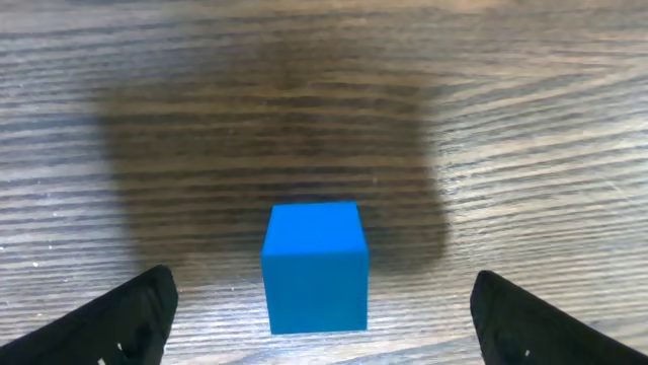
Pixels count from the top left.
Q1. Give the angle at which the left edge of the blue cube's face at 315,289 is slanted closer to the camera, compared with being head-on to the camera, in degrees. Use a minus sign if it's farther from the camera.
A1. -1

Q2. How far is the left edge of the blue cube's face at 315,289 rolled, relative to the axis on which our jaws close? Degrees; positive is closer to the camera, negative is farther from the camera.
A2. 5

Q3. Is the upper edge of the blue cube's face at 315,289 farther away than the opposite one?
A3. No.

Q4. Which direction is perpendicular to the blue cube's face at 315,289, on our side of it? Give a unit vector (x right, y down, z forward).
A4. [0.01, 0.34, -0.94]

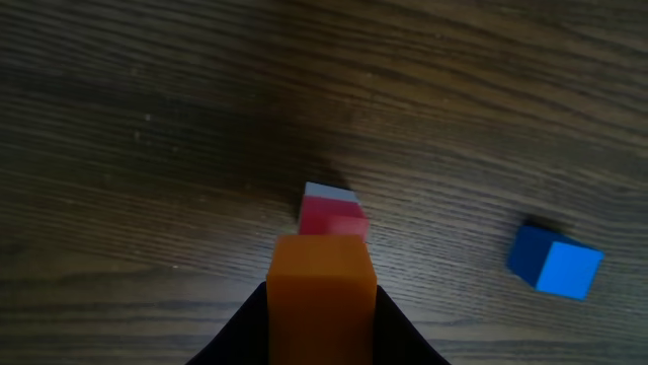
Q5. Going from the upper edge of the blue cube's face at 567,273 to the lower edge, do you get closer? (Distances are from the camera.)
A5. No.

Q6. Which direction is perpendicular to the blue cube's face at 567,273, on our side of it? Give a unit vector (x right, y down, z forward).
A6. [-0.01, 0.15, -0.99]

